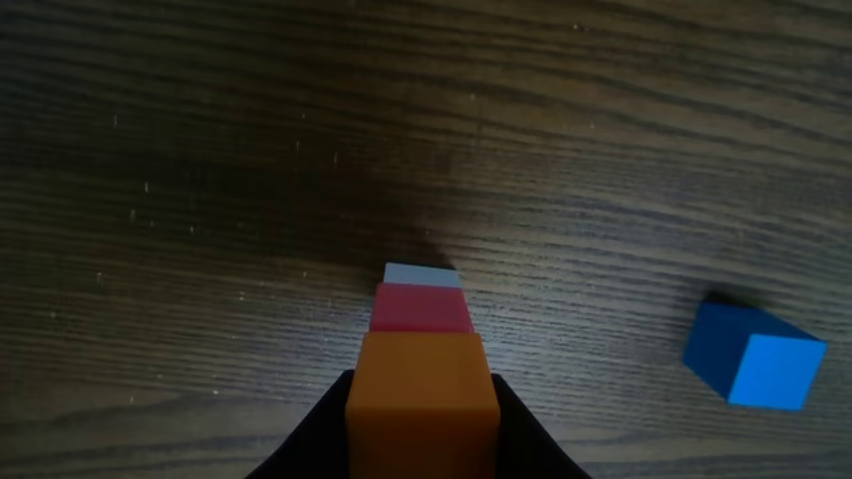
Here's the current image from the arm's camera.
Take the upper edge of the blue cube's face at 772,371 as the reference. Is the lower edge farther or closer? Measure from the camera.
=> farther
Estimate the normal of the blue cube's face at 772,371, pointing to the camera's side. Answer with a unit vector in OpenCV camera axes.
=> (0.03, 0.22, -0.97)
